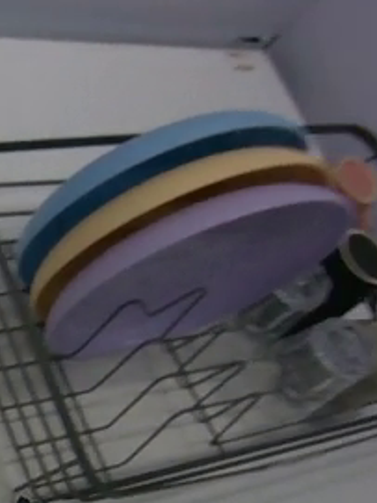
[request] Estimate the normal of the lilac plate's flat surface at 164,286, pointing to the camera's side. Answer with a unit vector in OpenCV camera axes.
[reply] [0.47, 0.79, -0.38]
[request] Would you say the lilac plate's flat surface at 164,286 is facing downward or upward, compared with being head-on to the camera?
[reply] downward
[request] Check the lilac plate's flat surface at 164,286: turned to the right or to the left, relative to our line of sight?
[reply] to the right
